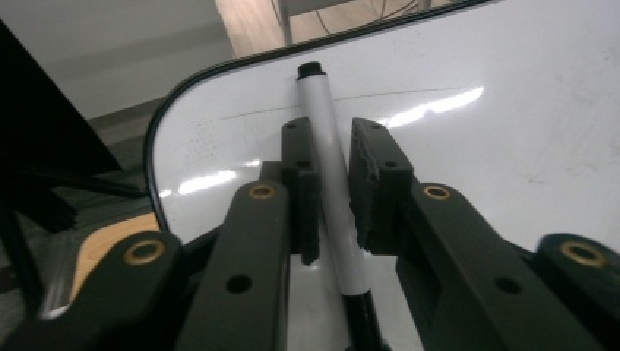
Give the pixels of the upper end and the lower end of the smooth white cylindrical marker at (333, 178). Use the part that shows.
(312, 62) and (354, 295)
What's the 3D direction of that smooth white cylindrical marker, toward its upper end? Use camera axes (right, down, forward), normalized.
x=-0.18, y=-0.98, z=-0.01
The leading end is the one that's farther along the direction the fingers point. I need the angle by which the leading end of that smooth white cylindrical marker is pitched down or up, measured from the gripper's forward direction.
up by 73 degrees
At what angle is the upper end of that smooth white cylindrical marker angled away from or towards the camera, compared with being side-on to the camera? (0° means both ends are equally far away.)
towards by 2 degrees
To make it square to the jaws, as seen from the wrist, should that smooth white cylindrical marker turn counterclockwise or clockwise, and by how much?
turn it clockwise by 11 degrees
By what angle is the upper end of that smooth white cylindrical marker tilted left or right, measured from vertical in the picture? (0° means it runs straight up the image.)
left by 10 degrees
